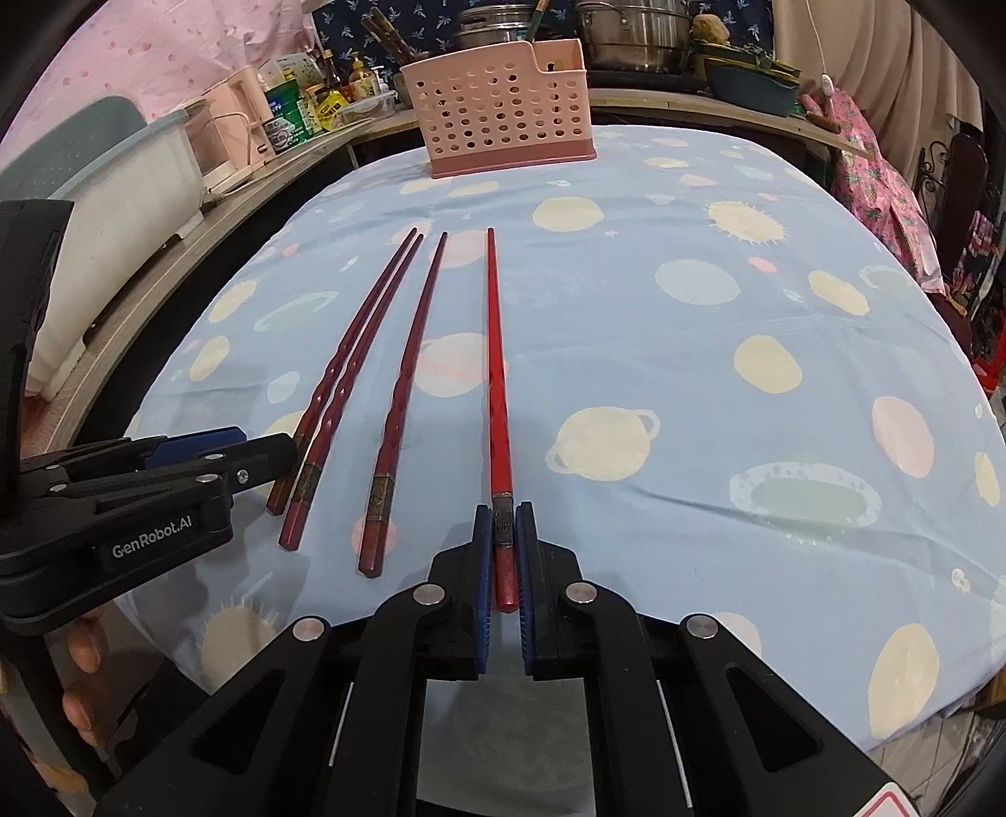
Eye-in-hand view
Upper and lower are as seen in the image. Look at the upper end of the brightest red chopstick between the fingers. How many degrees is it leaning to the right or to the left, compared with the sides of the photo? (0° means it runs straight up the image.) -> 3° to the left.
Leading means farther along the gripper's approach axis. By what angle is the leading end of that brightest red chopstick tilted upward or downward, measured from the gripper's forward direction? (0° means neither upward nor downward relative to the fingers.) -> 37° upward.
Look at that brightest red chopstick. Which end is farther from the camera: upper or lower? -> The upper end.
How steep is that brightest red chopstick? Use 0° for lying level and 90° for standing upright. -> 2°.
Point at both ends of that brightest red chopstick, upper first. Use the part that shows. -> (490, 228) and (508, 613)
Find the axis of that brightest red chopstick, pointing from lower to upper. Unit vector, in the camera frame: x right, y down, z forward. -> x=-0.04, y=-0.77, z=0.64
